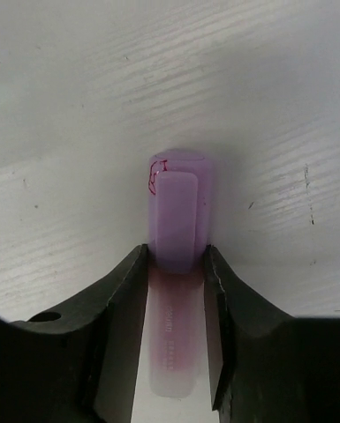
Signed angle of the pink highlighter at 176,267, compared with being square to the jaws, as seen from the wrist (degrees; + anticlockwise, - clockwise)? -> -2
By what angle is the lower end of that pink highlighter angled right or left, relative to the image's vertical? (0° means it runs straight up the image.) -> left by 2 degrees
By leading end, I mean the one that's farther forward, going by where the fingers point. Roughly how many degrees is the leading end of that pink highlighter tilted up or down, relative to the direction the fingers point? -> up by 63 degrees
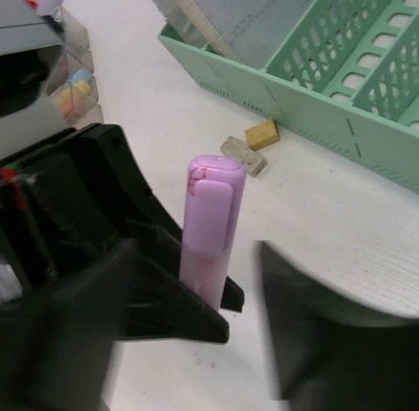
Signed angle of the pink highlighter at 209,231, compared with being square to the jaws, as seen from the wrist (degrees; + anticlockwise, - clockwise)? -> -6
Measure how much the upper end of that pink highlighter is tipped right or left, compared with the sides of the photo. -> right by 7 degrees
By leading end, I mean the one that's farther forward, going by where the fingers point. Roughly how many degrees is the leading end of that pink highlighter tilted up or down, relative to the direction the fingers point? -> up by 73 degrees
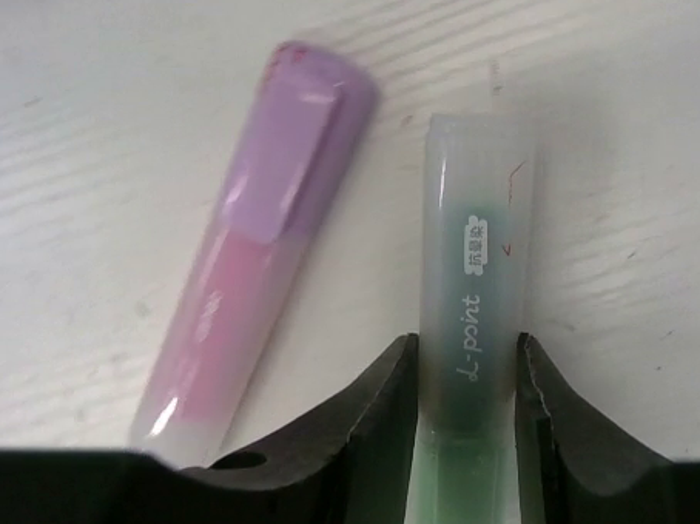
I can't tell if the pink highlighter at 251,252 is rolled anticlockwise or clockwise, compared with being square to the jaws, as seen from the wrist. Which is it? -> clockwise
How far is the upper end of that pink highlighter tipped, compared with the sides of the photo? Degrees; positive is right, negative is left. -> 21
